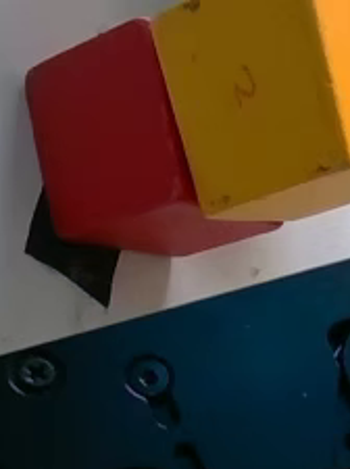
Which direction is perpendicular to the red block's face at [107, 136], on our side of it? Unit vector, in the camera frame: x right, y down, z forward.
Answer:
[-0.65, -0.08, -0.76]
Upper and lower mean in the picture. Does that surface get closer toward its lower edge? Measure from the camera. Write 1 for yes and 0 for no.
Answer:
1
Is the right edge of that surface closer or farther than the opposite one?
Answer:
Closer
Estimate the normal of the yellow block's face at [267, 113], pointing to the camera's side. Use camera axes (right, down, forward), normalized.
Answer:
[-0.67, 0.04, -0.74]
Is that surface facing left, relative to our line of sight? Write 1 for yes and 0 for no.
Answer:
1
